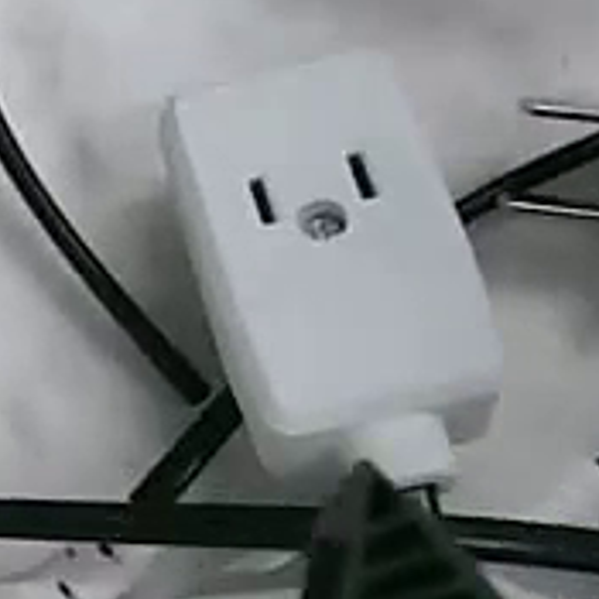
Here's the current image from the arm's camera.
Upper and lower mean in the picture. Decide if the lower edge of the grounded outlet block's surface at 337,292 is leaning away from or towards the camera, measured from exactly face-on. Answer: towards the camera
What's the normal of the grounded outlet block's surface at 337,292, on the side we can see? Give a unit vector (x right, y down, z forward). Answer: x=0.11, y=-0.28, z=-0.95
